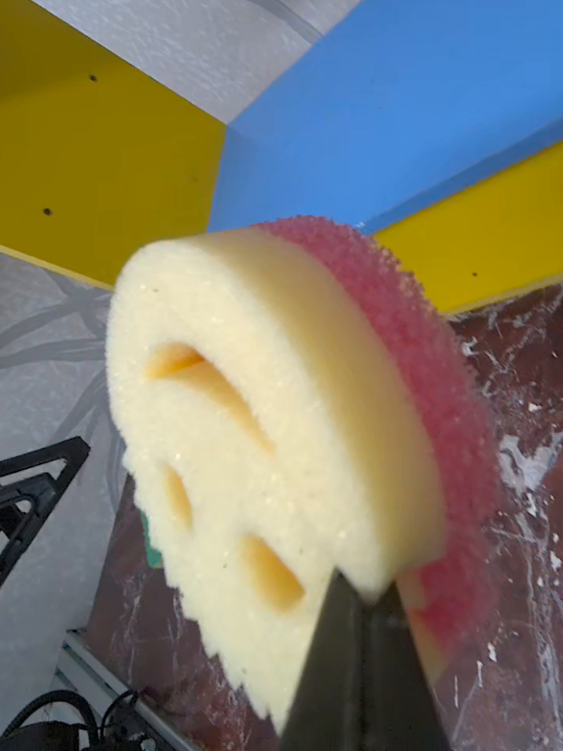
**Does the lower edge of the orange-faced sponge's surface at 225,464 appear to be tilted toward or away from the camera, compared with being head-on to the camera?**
Away.

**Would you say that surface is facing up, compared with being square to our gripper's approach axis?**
Yes.

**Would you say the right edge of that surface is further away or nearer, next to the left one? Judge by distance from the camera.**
Nearer.

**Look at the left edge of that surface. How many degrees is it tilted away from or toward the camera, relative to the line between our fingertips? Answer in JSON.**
{"direction": "away", "degrees": 39}

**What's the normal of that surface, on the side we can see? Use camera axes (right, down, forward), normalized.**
(-0.71, 0.31, -0.63)

